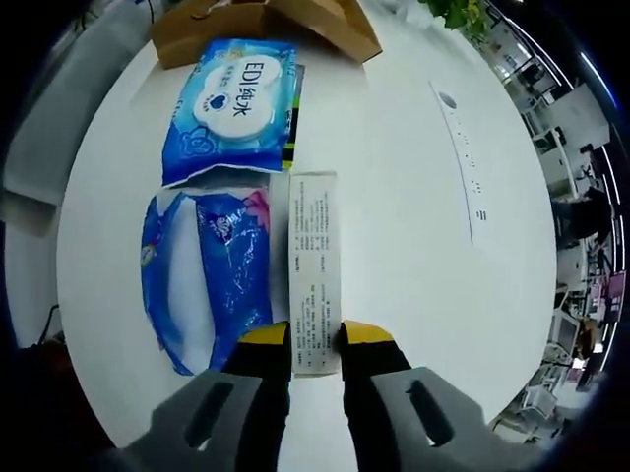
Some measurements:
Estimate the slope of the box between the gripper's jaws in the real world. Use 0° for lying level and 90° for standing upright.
1 degree

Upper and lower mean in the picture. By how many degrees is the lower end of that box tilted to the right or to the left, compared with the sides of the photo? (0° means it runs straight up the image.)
1 degree right

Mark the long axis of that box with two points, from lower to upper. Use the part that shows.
(315, 374) and (313, 173)

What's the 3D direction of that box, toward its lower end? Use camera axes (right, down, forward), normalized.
(0.01, 0.99, -0.16)

